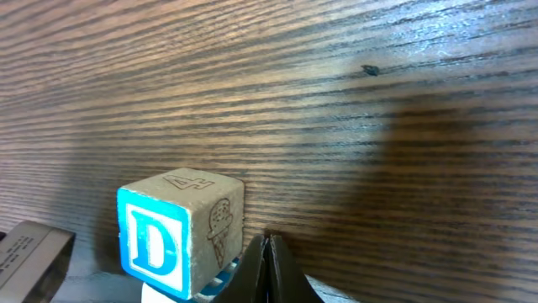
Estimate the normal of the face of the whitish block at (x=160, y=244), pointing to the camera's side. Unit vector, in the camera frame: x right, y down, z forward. [-0.38, 0.14, -0.91]
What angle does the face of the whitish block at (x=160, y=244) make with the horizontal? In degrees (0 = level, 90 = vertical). 2°.
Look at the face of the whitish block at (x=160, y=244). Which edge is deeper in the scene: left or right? Left.
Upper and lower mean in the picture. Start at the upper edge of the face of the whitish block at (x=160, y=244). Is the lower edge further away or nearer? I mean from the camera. Further away.
